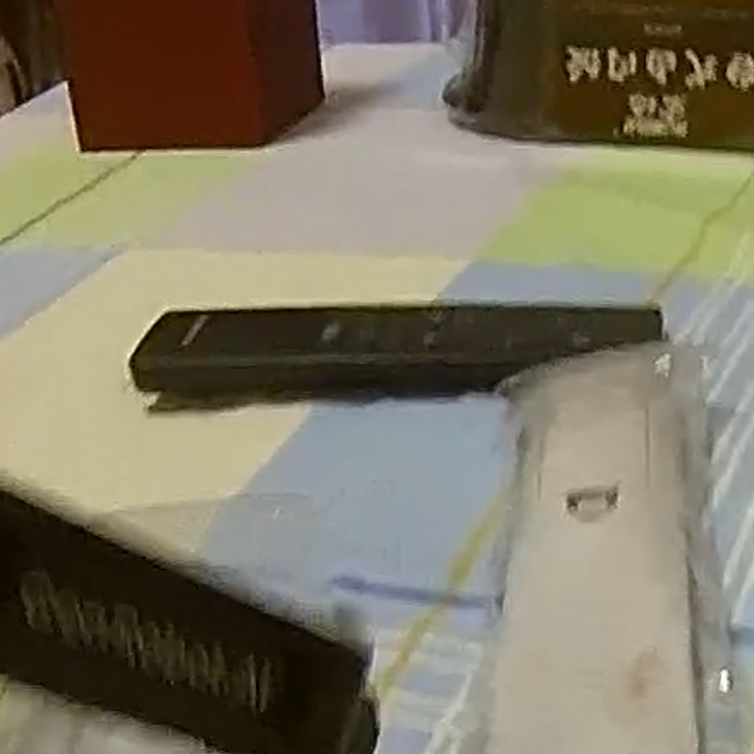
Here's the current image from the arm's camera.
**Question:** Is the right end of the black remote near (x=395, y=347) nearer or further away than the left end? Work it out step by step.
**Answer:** Ends: right (x=663, y=336); left (x=129, y=370)
Axis, left to right (right, down, forward): [0.98, -0.05, -0.18]
Result: Nearer

